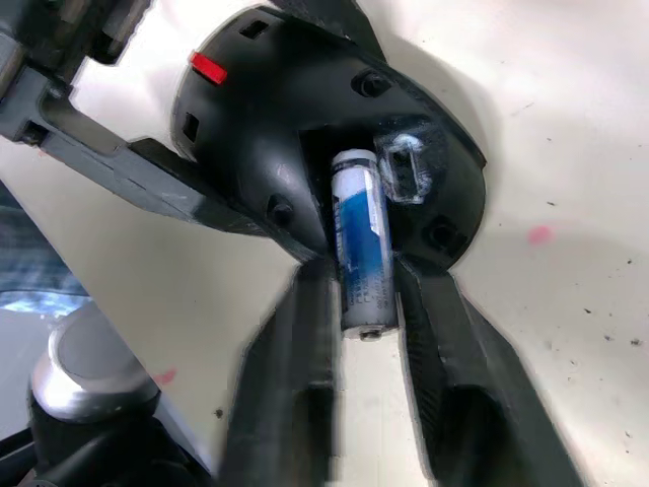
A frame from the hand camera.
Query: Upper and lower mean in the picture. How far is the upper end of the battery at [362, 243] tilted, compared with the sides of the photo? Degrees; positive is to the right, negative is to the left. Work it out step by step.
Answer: Ends: upper [353, 149]; lower [371, 338]
Result: -6
